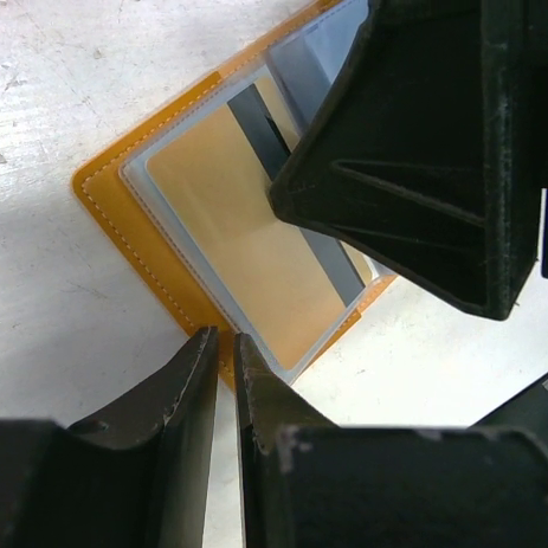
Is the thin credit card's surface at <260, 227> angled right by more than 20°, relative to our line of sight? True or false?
true
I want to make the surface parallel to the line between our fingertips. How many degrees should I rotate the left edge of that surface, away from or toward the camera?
turn it away from the camera by 29°
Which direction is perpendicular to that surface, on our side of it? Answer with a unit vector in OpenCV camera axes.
x=0.53, y=0.10, z=-0.84
